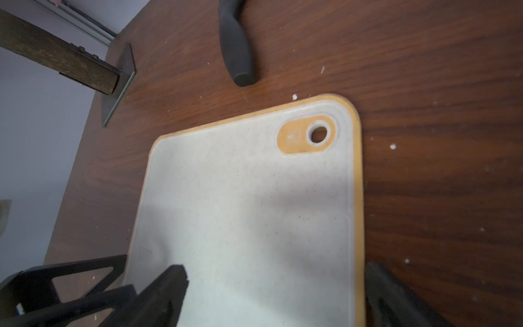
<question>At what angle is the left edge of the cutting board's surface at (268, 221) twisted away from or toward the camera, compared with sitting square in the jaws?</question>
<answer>Away from the camera by 32°</answer>
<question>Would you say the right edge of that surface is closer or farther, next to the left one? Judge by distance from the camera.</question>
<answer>Closer</answer>
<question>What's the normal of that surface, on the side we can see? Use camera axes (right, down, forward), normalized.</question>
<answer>(-0.55, -0.23, -0.80)</answer>
